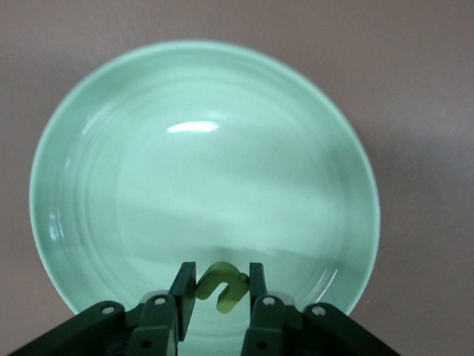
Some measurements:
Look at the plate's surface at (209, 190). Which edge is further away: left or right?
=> the left edge
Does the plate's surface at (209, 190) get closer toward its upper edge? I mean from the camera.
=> yes
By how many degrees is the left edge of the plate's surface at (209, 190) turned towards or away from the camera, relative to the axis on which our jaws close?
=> 5 degrees away from the camera
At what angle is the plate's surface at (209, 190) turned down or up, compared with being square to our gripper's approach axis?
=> 8 degrees down
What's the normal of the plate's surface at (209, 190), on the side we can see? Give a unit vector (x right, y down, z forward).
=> (-0.10, 0.22, -0.97)
